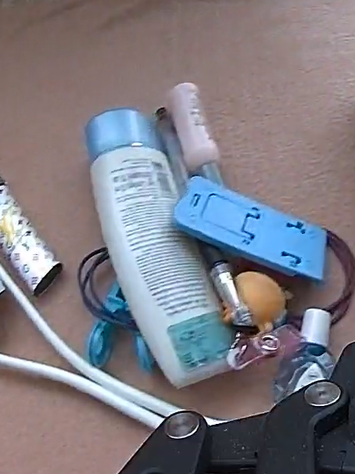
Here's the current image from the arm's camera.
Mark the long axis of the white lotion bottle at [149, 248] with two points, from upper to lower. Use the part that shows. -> [114, 108] and [204, 381]
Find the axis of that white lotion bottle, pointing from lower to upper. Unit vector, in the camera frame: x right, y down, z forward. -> (-0.32, -0.84, 0.44)
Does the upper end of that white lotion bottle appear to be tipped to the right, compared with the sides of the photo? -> No.
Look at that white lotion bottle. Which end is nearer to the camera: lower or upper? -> Lower.
